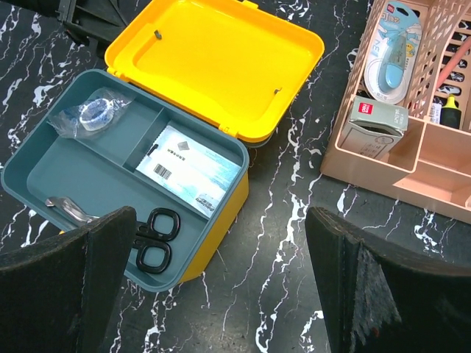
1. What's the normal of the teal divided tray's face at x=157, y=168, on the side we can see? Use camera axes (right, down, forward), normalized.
x=-0.13, y=-0.27, z=-0.95
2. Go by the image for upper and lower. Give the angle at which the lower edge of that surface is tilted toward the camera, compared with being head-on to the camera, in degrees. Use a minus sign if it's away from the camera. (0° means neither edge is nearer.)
18
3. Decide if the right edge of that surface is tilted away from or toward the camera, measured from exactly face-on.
toward
